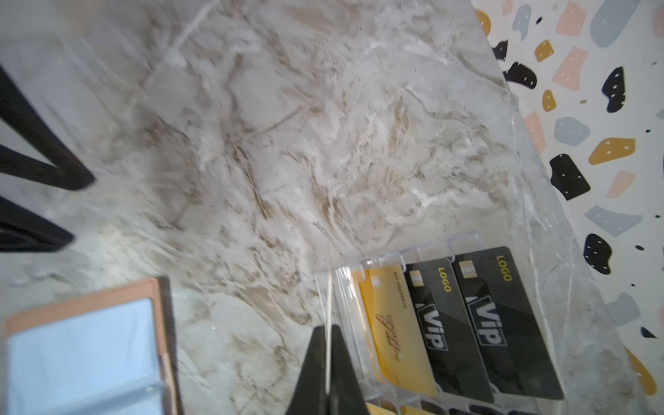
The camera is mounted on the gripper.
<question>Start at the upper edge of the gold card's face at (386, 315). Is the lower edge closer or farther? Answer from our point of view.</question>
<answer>Farther</answer>
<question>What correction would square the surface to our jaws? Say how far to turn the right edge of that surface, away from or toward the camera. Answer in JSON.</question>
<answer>{"turn": "away", "degrees": 46}</answer>
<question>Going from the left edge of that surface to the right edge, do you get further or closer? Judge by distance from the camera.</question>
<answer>Closer</answer>
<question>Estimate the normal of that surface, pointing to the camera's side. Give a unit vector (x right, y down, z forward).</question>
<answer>(-0.71, 0.08, -0.70)</answer>
